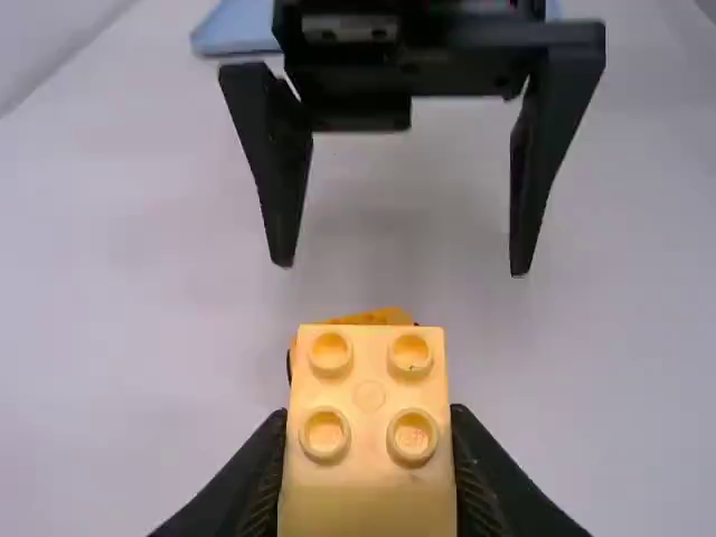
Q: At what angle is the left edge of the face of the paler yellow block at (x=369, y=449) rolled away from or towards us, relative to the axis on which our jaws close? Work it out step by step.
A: Normal (right, down, forward): (-0.08, -0.50, -0.86)
Line between the fingertips: (1.00, -0.01, -0.03)
Result: Away from us by 3 deg.
